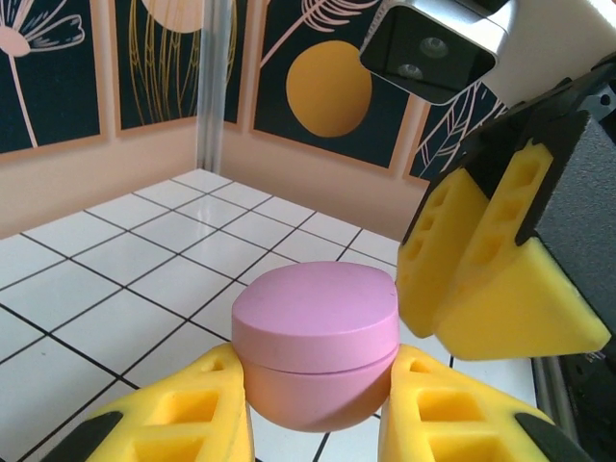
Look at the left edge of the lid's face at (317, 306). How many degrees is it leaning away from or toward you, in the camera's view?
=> 4 degrees away from me.
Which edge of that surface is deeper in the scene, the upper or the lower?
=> The upper edge.
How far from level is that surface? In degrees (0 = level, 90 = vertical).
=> 17 degrees.
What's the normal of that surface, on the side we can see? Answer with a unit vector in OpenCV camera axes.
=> (-0.04, -0.96, -0.29)
